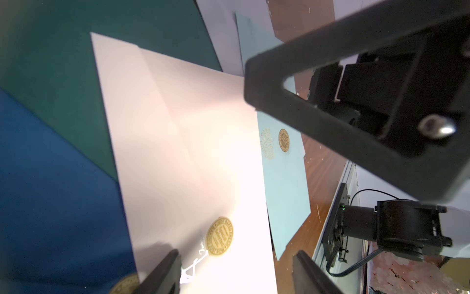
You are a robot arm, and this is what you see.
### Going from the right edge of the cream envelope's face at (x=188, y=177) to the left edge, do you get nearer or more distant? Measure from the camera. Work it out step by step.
Normal (right, down, forward): x=0.71, y=-0.07, z=-0.70
Result: Nearer.

